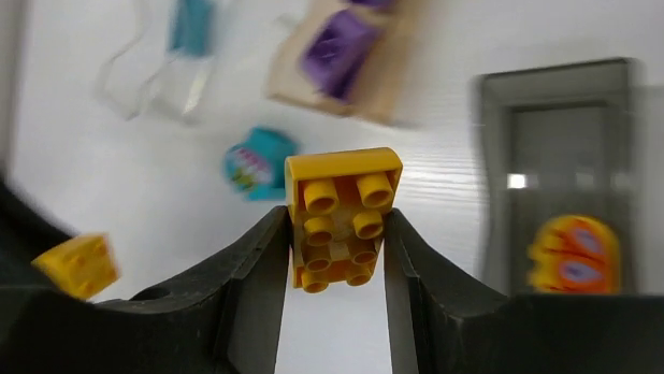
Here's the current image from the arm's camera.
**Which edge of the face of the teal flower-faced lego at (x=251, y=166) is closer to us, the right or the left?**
Right

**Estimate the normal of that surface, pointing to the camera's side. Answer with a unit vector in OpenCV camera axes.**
[-0.54, -0.03, -0.84]

